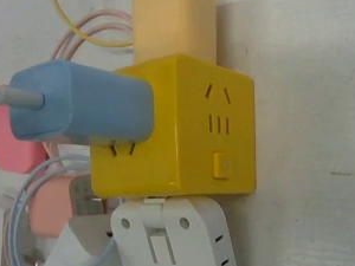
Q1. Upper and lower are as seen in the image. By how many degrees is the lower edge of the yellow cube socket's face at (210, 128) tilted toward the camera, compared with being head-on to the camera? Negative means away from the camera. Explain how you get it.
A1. Normal (right, down, forward): (0.71, -0.11, -0.70)
Result: 10

